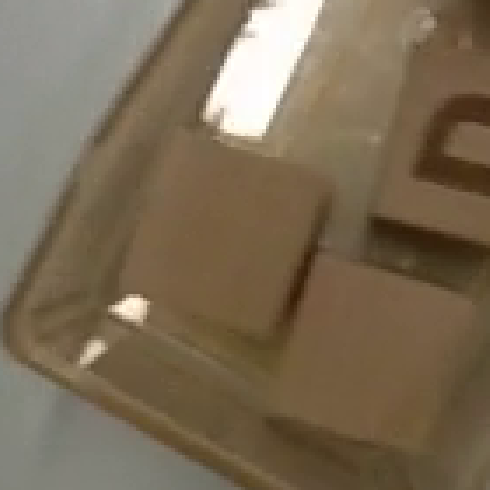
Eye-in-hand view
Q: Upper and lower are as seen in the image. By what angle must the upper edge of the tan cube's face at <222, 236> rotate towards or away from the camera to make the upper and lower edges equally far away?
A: Turn it 3 deg away from the camera.
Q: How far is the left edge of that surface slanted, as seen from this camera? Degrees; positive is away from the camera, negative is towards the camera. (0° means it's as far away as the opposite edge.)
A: 3
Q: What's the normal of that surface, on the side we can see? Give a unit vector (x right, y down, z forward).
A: [-0.03, 0.05, -1.00]
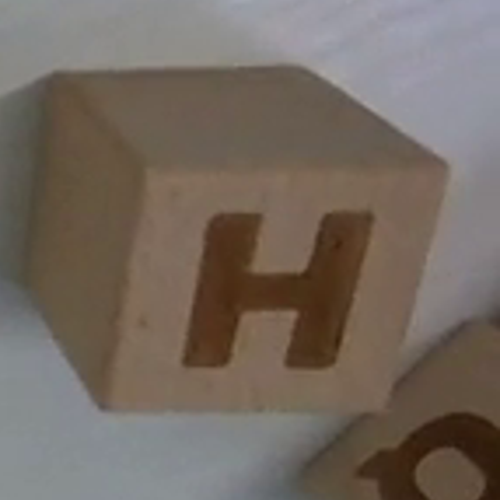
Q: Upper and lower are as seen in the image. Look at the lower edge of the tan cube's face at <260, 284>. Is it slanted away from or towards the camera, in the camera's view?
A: Away.
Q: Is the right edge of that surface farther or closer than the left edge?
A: Farther.
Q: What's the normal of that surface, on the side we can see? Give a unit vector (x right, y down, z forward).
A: [0.33, 0.43, -0.84]
